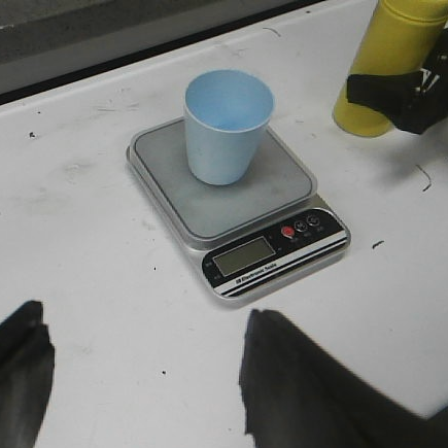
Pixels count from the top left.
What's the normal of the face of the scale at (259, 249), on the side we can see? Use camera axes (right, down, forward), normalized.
(0.20, -0.50, -0.84)
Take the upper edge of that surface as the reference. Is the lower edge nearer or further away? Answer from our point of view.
Nearer
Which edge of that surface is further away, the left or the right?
Right
